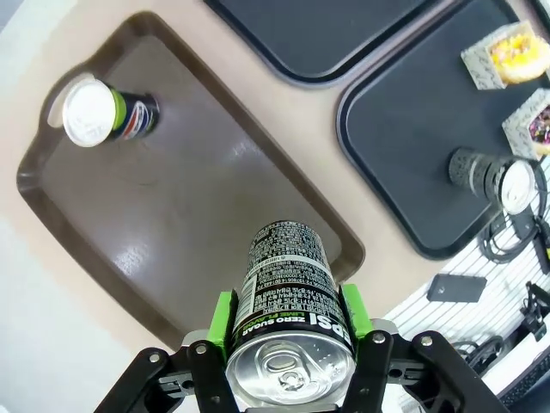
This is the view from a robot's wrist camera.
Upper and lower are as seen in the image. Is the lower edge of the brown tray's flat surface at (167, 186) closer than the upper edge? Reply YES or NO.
NO

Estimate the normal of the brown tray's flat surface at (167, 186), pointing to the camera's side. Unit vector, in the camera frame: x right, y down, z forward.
x=0.03, y=0.29, z=-0.96

